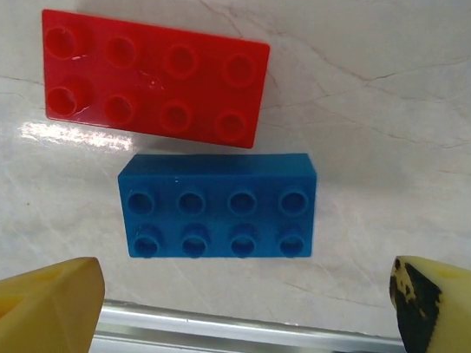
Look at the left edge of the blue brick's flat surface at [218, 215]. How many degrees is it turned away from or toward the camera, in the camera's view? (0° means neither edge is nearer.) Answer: 5 degrees away from the camera
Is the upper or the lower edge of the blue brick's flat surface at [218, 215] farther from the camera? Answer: the lower edge
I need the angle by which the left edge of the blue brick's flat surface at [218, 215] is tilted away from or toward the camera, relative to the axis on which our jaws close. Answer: 0 degrees
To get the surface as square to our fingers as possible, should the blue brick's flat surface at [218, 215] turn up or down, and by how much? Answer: turn it 6 degrees down
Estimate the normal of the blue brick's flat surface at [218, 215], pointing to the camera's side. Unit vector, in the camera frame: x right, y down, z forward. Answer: [-0.03, 0.42, -0.91]
